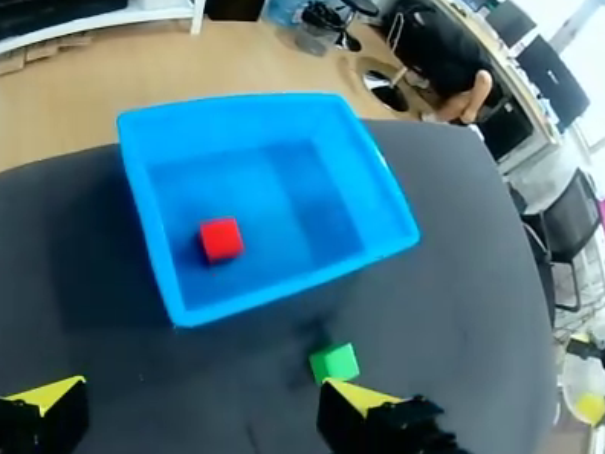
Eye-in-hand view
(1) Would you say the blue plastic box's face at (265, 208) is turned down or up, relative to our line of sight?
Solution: up
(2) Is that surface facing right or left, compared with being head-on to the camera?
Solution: right
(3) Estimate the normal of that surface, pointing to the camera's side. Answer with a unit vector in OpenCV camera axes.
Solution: (0.45, -0.38, -0.81)
